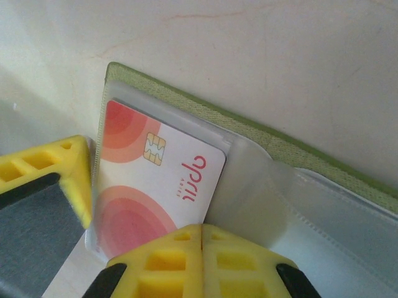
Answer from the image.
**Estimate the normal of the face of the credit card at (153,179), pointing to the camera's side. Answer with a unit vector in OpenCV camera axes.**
(-0.43, 0.26, -0.87)

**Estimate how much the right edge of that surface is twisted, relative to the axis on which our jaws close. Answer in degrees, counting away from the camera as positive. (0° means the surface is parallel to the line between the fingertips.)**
-25

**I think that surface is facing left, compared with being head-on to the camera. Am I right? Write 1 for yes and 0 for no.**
1

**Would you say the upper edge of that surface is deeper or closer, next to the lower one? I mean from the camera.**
closer

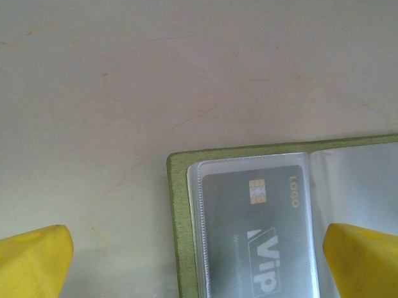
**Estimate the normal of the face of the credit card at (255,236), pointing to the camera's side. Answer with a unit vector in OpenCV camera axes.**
(0.30, -0.06, -0.95)

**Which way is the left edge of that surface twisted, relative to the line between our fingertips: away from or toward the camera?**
toward

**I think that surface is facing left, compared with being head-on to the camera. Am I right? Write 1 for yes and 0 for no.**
0

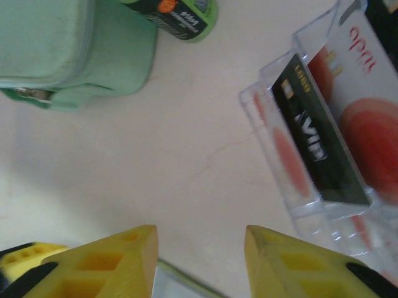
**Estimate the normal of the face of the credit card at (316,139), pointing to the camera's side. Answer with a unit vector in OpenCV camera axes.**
(-0.93, 0.35, -0.07)

